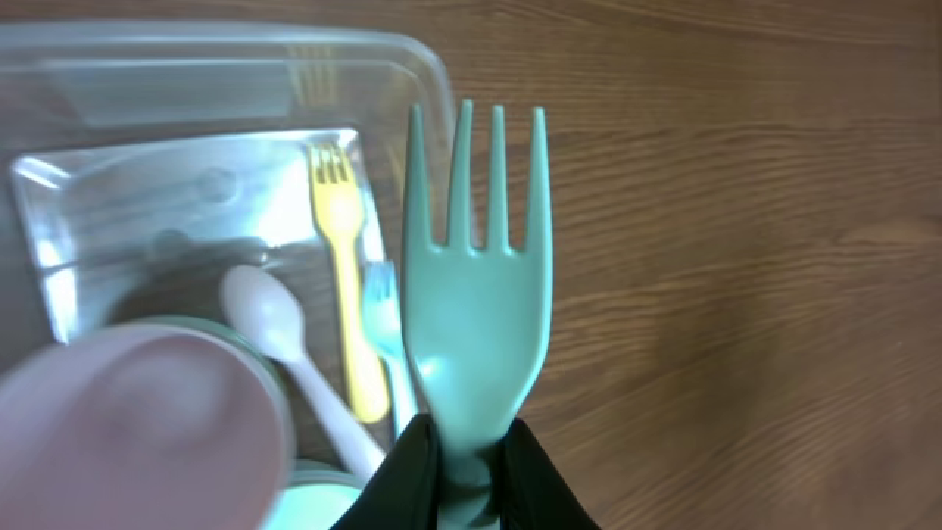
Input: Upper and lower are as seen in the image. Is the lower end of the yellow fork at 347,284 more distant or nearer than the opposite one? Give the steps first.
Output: Ends: lower 368,423; upper 328,144
Axis, upper to lower (right, down, forward): (0.11, 0.99, 0.14)
Result: more distant
